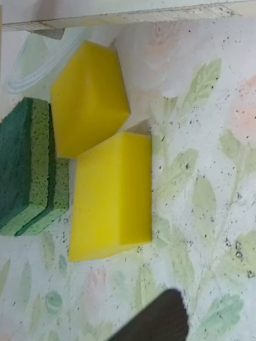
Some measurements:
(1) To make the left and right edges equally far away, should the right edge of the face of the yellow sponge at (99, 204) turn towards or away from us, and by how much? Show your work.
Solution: Normal (right, down, forward): [-0.87, -0.10, -0.48]
Result: turn it 64° away from us
